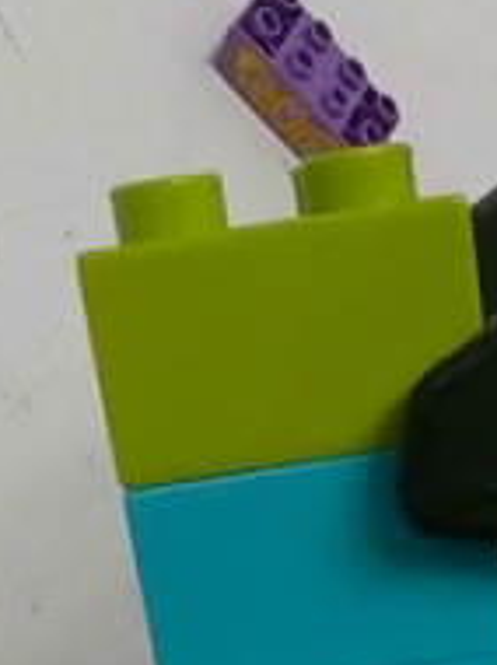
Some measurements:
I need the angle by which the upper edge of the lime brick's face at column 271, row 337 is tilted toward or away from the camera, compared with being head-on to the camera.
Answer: 4 degrees toward the camera.
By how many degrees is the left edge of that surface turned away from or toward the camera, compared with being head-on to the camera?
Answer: 1 degree toward the camera.
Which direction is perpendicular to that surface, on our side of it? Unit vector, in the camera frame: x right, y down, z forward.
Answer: [0.00, 0.07, -1.00]
